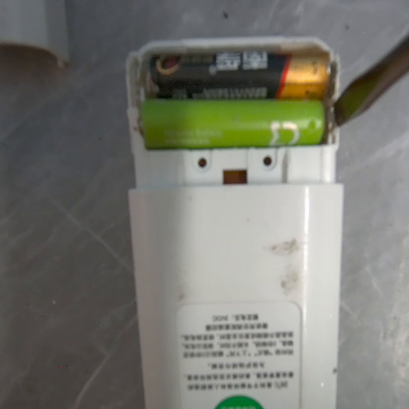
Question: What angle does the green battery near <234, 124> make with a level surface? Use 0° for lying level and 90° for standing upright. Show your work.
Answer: Ends: left <140, 123>; right <325, 125>
Axis, right to left (right, down, forward): [-0.99, 0.01, 0.11]
Up: [-0.24, -0.01, -0.97]
Result: 7°.

